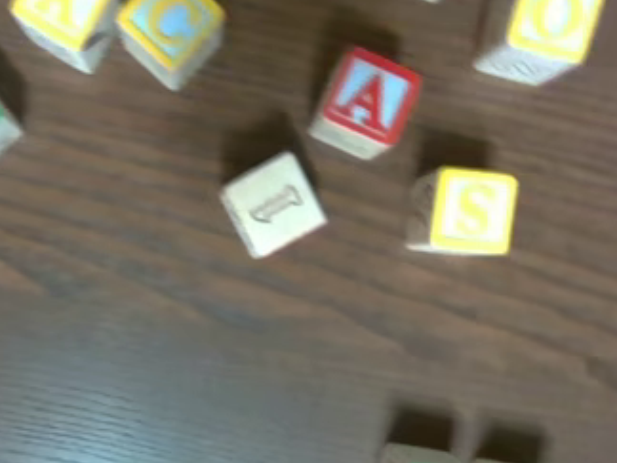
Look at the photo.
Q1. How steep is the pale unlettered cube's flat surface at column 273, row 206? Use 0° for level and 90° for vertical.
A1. 2°

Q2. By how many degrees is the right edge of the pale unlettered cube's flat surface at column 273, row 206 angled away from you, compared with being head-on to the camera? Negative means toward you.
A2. 6

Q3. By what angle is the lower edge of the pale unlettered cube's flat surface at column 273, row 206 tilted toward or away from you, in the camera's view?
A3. 4° toward

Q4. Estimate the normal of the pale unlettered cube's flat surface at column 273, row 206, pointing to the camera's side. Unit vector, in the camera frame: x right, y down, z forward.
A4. (0.16, -0.03, -0.99)

